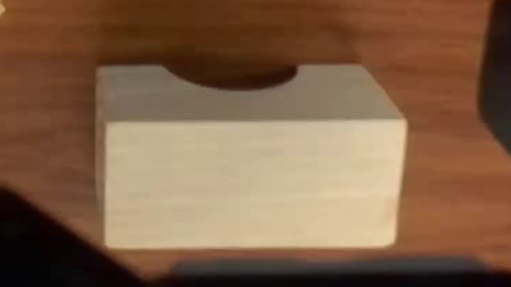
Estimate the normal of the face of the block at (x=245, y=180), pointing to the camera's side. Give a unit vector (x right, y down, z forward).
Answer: x=0.17, y=0.30, z=-0.94
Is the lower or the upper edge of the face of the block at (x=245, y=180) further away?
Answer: lower
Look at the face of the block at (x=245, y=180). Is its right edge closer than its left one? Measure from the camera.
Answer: no
